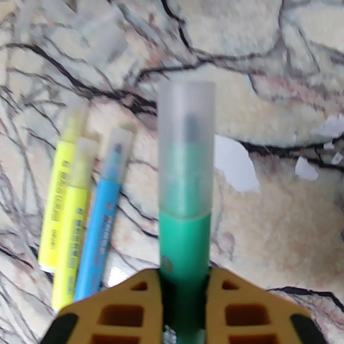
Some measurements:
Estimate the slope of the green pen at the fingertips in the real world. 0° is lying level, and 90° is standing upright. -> 16°
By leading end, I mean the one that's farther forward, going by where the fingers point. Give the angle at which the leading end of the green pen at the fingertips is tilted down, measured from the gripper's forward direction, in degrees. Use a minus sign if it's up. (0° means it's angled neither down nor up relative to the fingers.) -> -59
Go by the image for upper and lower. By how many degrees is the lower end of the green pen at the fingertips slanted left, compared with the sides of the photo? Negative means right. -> 1
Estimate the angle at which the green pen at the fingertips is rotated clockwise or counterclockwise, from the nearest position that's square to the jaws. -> 2° clockwise
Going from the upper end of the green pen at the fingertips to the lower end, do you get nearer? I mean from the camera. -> No
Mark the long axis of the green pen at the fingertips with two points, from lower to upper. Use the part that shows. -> (183,343) and (188,82)
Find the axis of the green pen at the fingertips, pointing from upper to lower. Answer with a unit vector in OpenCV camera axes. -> (-0.01, 0.99, 0.16)
